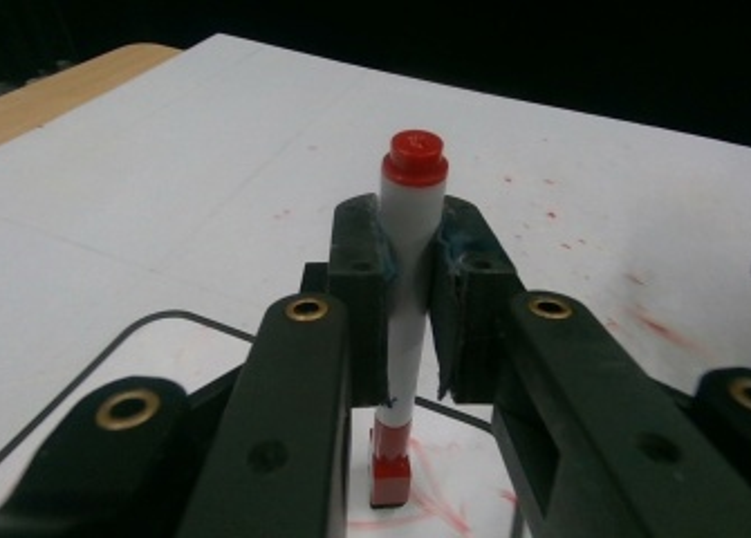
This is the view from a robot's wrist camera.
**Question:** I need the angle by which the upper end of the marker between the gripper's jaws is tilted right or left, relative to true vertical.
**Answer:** 4 degrees left

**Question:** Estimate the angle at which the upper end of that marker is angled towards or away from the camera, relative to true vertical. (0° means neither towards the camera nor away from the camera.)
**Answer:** 14 degrees away

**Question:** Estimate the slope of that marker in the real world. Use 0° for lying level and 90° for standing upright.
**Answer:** 75 degrees

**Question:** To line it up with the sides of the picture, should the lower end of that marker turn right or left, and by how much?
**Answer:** turn it 5 degrees right

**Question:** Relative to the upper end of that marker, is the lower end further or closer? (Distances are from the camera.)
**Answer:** further

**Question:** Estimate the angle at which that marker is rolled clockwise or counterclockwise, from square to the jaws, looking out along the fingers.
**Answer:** 3 degrees clockwise

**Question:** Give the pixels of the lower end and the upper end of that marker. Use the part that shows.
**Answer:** 387,509 and 421,130

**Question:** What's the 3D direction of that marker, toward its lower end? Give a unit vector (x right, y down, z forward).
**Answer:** (-0.05, 0.88, 0.47)

